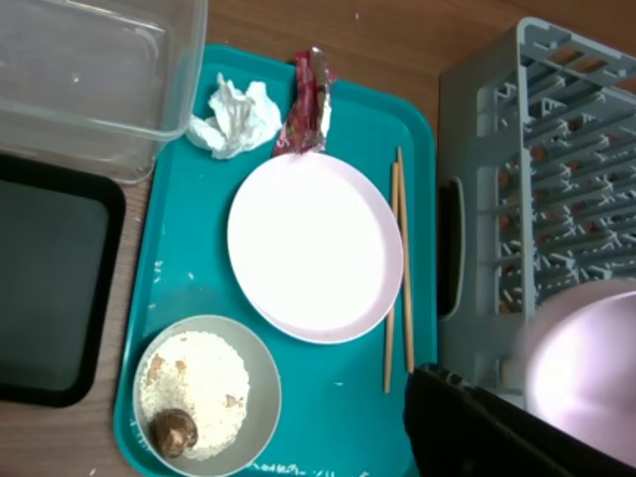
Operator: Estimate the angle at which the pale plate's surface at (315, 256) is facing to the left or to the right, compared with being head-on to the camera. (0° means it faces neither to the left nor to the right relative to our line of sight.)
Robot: To the right by 29°.
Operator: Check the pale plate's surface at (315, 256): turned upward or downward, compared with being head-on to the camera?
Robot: Upward.
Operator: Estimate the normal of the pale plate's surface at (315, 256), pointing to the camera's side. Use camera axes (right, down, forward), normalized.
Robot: x=0.49, y=-0.21, z=-0.85
